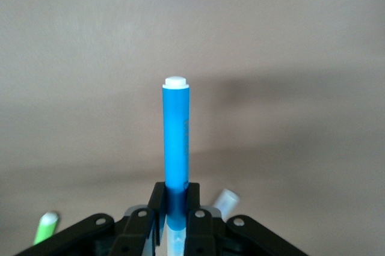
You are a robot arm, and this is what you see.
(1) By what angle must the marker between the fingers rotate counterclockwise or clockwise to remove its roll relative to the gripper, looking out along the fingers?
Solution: Turn it 2 degrees counterclockwise
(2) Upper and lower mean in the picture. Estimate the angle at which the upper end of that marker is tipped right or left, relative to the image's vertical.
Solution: 1 degree right
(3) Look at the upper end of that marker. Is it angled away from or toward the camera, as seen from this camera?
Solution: Toward
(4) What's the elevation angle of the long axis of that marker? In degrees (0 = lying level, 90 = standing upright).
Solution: 1 degree
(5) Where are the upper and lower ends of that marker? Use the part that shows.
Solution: 176,76 and 175,255
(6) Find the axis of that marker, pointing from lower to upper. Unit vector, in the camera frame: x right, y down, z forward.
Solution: x=0.03, y=-0.95, z=-0.31
